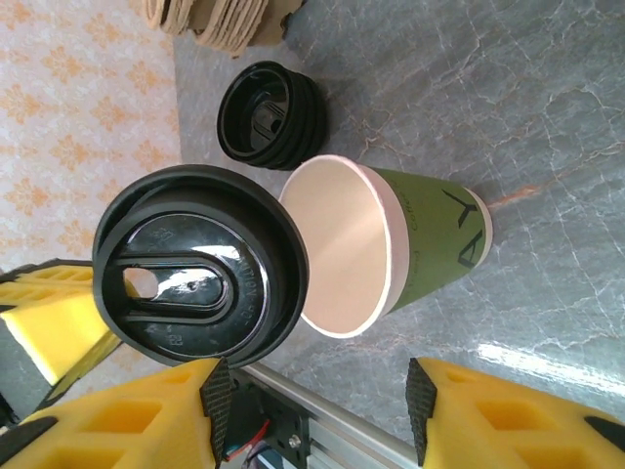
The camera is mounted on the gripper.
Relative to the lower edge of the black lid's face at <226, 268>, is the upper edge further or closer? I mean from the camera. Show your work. Normal (right, down, forward): (-0.17, 0.29, -0.94)
Result: closer
